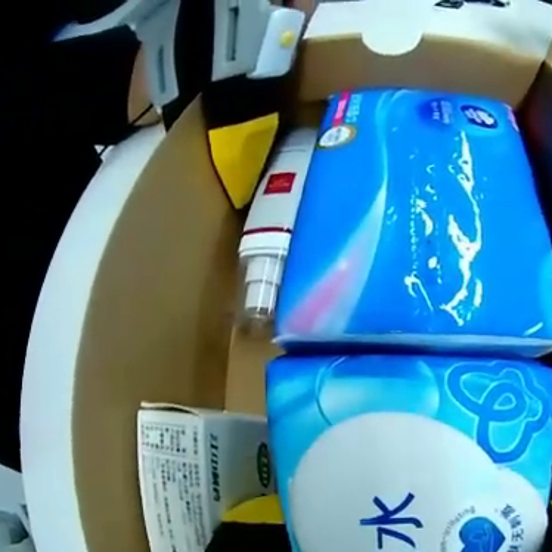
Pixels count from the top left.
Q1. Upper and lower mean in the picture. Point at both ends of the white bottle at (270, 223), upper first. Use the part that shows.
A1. (301, 126) and (251, 324)

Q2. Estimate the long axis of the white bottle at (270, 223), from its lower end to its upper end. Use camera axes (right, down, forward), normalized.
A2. [0.15, -0.95, 0.27]

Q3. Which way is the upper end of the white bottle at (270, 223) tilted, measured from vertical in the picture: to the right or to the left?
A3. To the right

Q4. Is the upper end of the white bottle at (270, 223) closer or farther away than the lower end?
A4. Farther away

